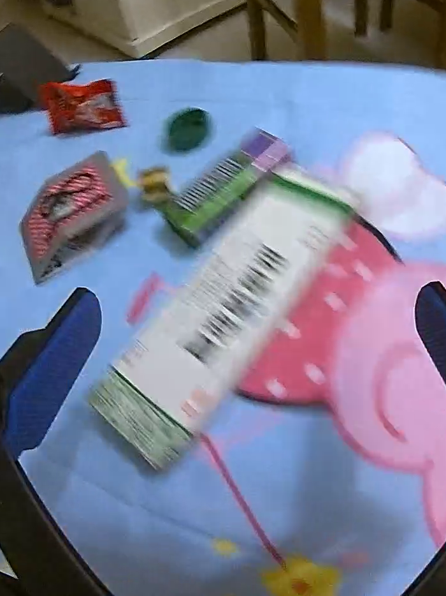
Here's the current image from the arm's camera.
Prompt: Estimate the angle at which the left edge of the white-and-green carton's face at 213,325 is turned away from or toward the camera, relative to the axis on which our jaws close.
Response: away by 8°

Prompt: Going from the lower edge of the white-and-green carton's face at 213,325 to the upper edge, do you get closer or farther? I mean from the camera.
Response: farther

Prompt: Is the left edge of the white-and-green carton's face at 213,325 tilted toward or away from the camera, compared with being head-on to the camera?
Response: away

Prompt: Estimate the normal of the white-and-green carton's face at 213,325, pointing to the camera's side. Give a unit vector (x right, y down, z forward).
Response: x=-0.20, y=-0.43, z=-0.88

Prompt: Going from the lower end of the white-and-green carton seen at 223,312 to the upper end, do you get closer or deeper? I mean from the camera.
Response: deeper

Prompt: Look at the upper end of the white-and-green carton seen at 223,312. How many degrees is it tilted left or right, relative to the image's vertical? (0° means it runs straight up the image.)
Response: right by 38°

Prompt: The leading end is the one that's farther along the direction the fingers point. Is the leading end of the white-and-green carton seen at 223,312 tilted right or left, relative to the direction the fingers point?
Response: right

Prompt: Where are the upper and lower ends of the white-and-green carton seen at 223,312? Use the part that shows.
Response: 325,175 and 118,442

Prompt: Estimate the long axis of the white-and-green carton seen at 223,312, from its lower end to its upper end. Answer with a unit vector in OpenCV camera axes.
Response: x=0.59, y=-0.77, z=0.24

